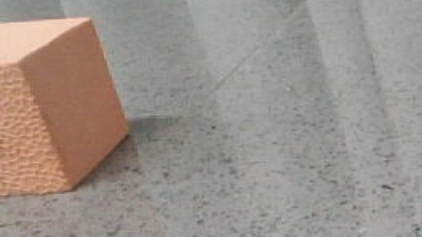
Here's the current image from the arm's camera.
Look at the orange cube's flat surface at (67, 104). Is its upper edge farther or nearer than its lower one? farther
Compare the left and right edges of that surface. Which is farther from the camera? the right edge
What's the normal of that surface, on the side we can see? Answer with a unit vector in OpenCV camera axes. (0.90, -0.09, -0.43)
